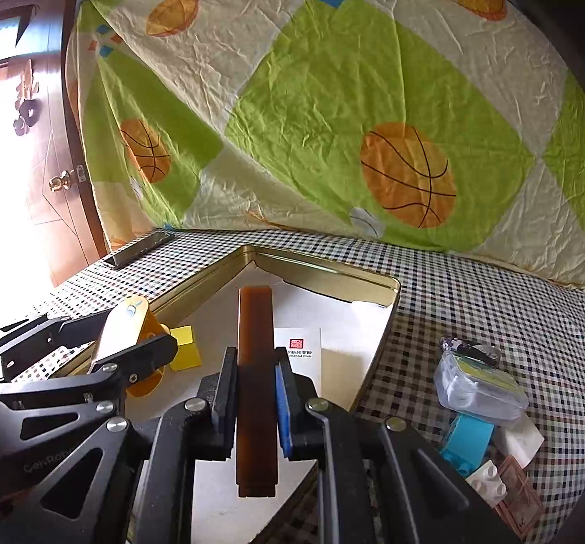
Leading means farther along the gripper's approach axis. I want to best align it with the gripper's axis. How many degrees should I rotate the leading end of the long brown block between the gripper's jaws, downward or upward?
Turn it downward by 41°.

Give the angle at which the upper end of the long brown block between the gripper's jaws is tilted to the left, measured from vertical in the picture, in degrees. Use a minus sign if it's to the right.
1

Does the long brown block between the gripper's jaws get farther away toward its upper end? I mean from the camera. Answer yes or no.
Yes.

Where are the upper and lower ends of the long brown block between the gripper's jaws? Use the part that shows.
x=255, y=286 and x=258, y=497

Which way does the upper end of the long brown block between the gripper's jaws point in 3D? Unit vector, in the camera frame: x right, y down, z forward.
x=-0.10, y=-0.79, z=0.60

